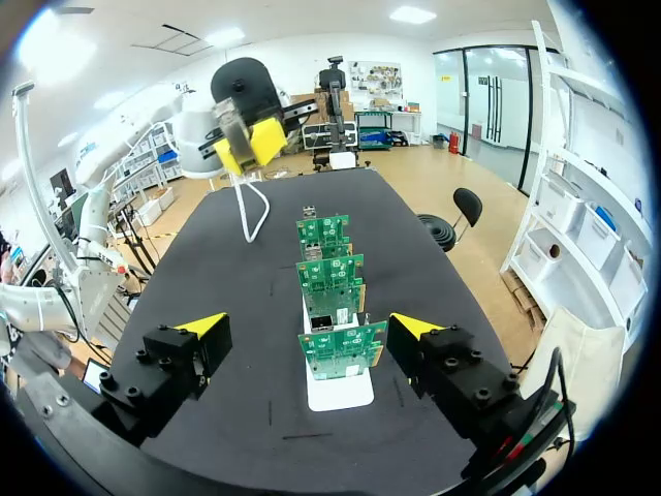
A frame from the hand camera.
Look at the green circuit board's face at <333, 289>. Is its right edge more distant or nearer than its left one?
more distant
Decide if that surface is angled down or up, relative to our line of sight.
down
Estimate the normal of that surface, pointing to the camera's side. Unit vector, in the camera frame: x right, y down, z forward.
x=0.13, y=0.61, z=-0.78
